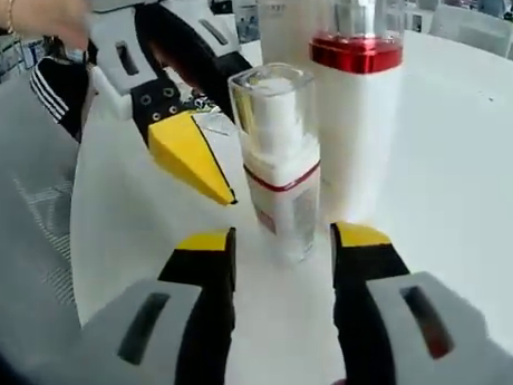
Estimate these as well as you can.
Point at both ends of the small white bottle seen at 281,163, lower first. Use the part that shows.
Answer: 293,263 and 269,64
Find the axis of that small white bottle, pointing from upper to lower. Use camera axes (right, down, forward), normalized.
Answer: (0.15, 0.74, 0.65)
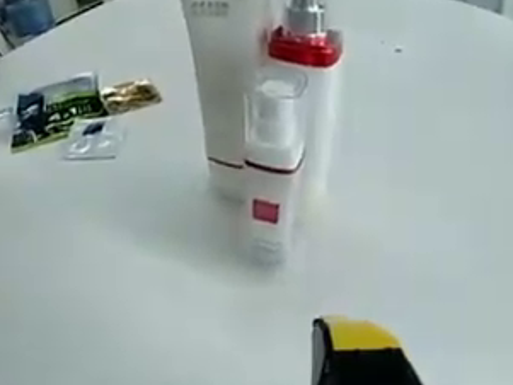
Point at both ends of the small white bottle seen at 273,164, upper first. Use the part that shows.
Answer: 271,67 and 268,262
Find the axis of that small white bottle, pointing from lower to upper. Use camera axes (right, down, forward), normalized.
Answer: (0.00, -0.80, -0.59)
